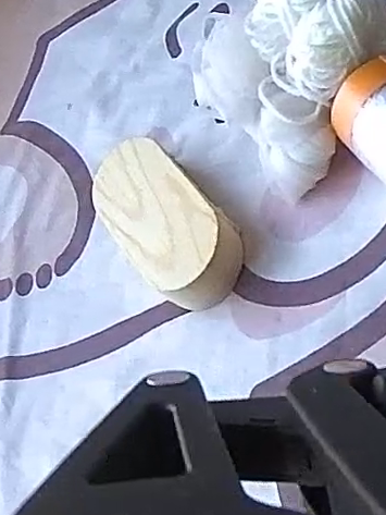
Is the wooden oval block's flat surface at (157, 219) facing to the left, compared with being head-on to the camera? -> yes
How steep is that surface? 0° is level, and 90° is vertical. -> 1°
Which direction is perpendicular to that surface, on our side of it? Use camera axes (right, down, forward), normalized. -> x=-0.52, y=-0.39, z=-0.76
